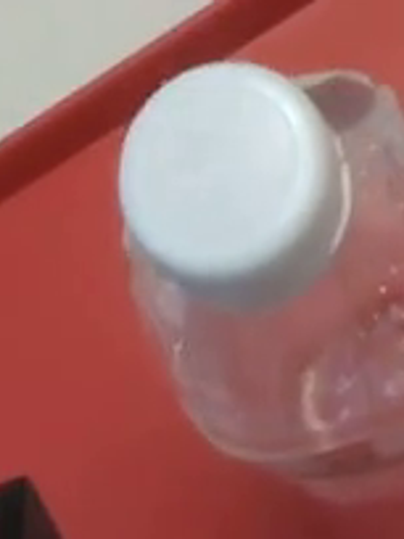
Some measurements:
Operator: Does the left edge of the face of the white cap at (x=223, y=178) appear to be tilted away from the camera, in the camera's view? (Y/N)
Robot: Y
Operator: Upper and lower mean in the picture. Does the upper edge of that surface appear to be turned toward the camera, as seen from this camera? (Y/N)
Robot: N
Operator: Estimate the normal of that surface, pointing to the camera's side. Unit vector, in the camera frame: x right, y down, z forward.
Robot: (-0.22, -0.19, -0.96)
